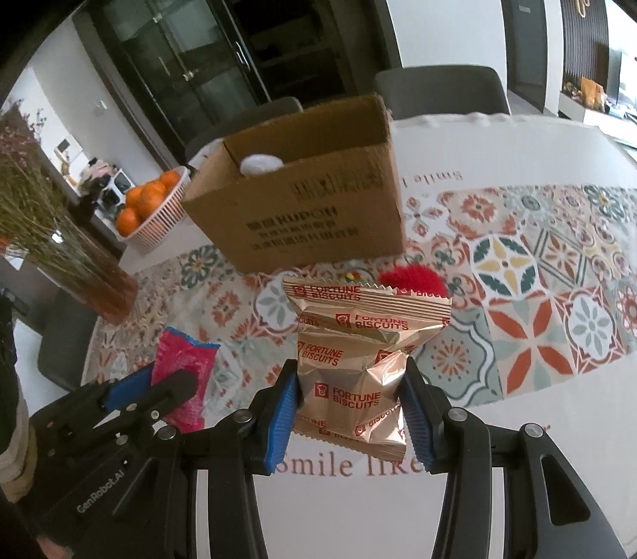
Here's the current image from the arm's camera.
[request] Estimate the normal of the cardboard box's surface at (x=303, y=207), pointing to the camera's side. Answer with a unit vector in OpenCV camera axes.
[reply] [-0.10, 0.85, -0.52]
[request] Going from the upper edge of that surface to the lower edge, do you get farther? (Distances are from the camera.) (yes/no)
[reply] Yes
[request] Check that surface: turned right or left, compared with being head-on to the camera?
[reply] Left
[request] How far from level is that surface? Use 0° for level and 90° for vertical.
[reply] 89 deg
